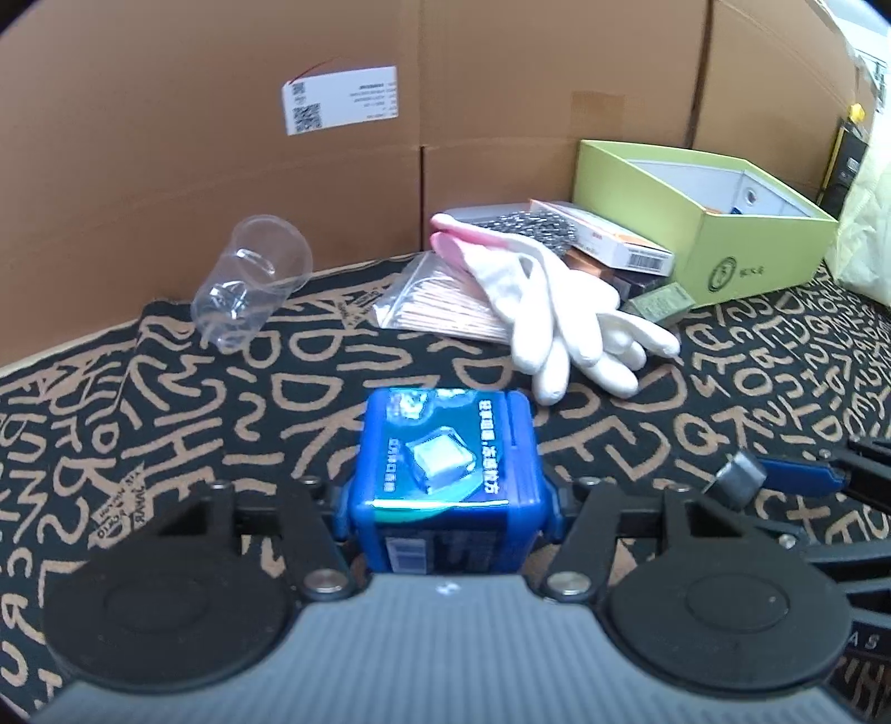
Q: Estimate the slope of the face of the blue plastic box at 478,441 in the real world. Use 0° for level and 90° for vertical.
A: 4°
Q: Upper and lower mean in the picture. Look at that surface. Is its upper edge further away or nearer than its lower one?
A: Further away
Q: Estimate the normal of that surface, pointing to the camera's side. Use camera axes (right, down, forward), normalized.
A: x=0.04, y=-0.79, z=-0.62
